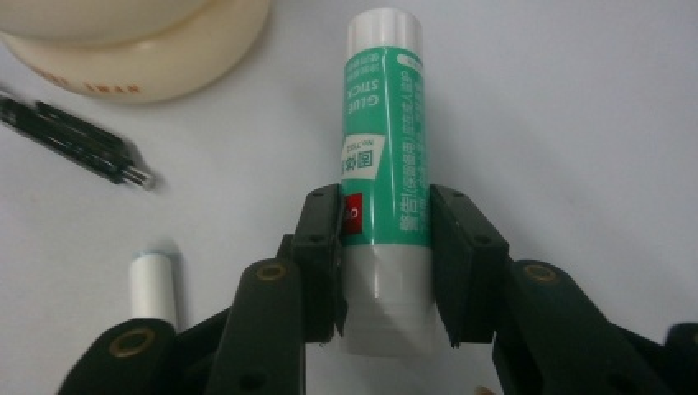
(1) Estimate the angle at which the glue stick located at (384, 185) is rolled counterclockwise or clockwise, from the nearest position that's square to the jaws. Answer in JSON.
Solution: {"direction": "none", "degrees": 0}
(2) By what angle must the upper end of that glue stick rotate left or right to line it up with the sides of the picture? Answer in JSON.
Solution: {"turn": "right", "degrees": 1}
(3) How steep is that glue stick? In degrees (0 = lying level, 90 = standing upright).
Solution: 8 degrees
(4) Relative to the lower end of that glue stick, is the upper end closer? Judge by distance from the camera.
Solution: nope
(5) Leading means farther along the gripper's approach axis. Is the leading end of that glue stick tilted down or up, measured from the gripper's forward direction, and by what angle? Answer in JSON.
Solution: {"direction": "up", "degrees": 63}
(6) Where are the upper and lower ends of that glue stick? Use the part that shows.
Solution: (382, 8) and (387, 356)
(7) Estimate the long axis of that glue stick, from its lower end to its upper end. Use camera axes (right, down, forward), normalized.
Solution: (0.00, -0.99, 0.15)
